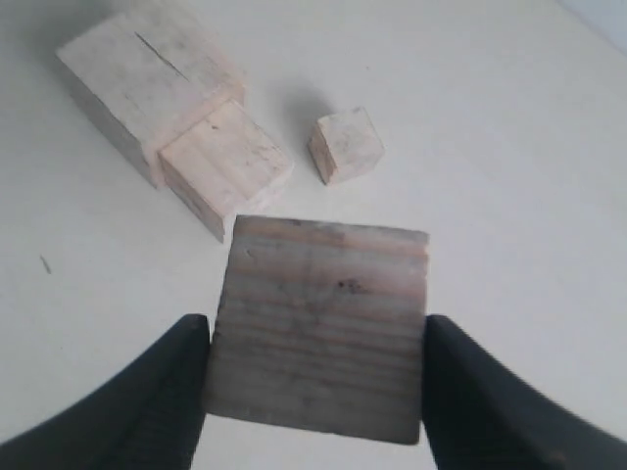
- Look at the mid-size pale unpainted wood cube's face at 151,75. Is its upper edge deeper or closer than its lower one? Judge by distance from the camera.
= Deeper
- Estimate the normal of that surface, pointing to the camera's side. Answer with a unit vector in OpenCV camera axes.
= x=0.17, y=-0.27, z=-0.95
